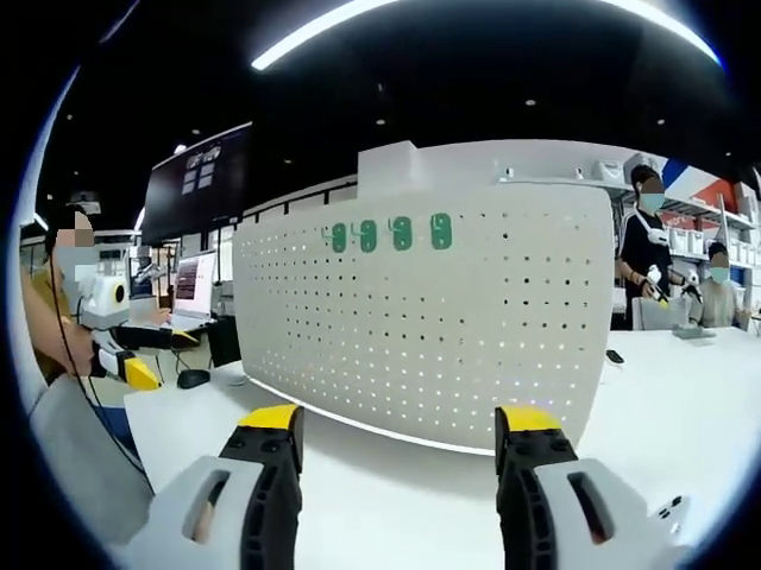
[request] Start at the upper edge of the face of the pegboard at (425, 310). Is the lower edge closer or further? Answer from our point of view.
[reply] Further
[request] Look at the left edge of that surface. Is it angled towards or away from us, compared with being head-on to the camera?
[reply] Away
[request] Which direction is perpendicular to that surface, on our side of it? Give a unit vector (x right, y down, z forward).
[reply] x=-0.47, y=0.08, z=-0.88
